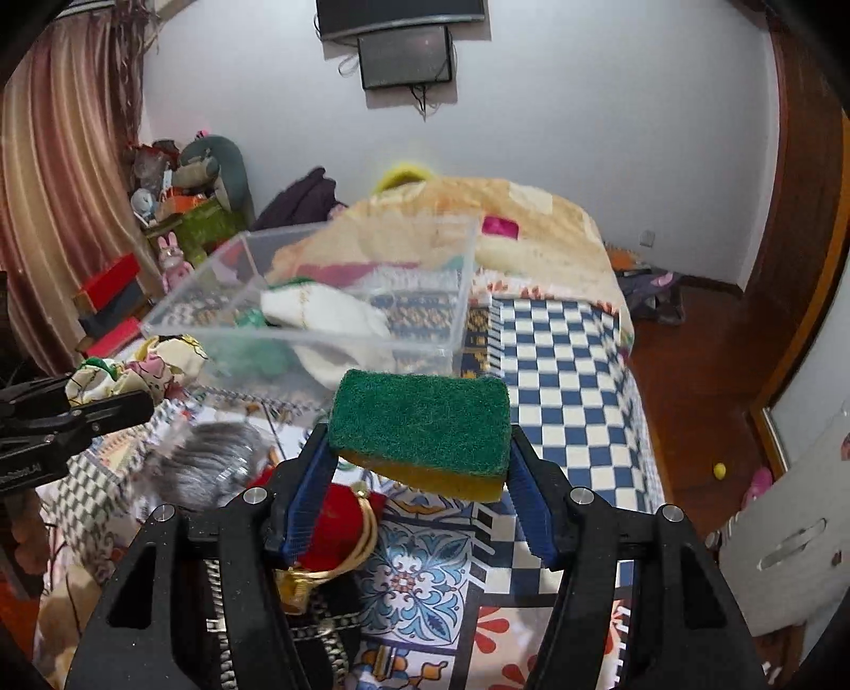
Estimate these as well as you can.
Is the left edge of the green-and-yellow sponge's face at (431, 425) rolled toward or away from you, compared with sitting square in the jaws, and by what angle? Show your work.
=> Normal (right, down, forward): [-0.16, -0.58, -0.80]
Line between the fingertips: [1.00, 0.00, 0.03]
Result: away by 11°
